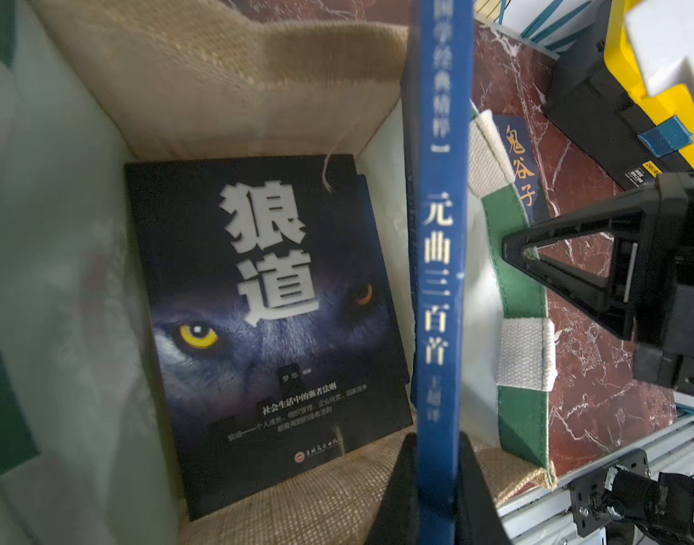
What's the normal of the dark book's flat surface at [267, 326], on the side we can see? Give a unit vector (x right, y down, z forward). x=0.13, y=-0.14, z=-0.98
